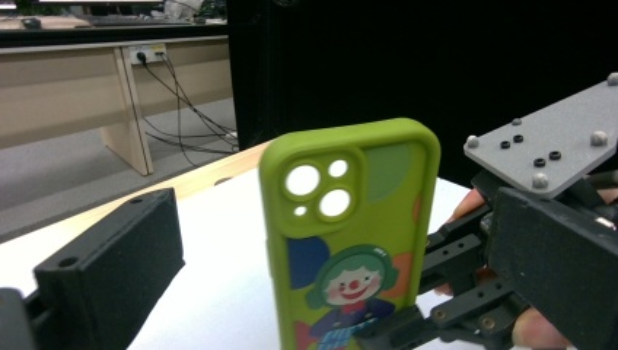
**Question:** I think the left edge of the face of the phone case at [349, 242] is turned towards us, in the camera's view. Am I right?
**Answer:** Yes

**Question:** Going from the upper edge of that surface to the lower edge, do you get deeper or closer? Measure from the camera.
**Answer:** Deeper

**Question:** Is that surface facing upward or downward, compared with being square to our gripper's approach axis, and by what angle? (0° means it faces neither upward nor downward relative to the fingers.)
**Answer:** Down by 10°

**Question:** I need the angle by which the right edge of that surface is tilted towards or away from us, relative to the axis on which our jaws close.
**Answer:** Away by 16°

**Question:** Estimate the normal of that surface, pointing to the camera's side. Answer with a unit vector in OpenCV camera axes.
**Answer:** (0.28, 0.44, -0.85)

